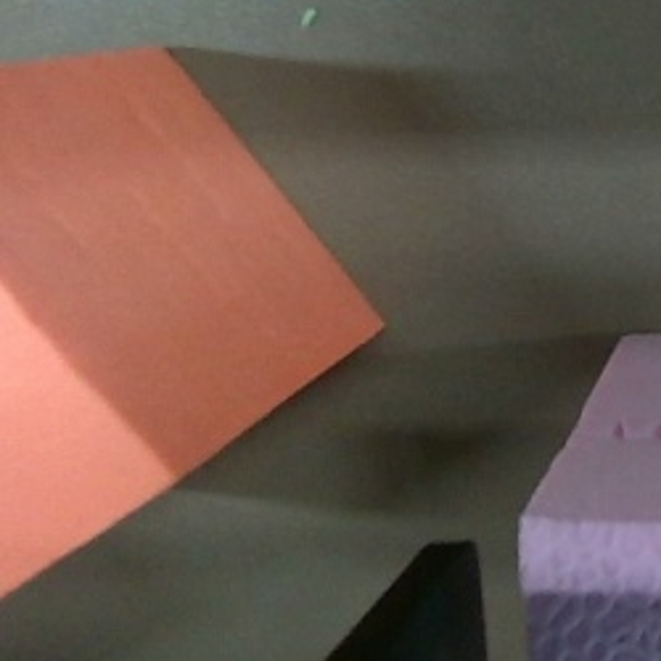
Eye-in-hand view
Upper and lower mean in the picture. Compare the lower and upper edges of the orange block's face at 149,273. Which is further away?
Upper
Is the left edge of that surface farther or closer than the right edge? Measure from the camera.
Closer
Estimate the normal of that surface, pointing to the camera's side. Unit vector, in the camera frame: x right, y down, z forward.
[0.64, -0.48, -0.60]
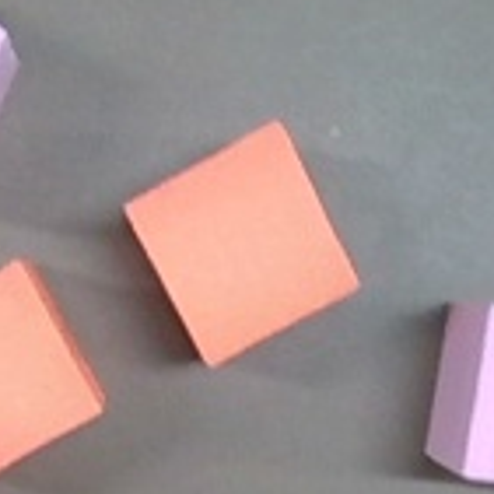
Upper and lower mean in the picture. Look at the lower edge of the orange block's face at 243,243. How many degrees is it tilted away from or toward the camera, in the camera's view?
2 deg toward
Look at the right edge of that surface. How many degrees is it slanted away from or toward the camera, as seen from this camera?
3 deg away
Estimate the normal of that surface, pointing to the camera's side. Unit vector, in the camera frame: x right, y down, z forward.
[0.06, -0.03, -1.00]
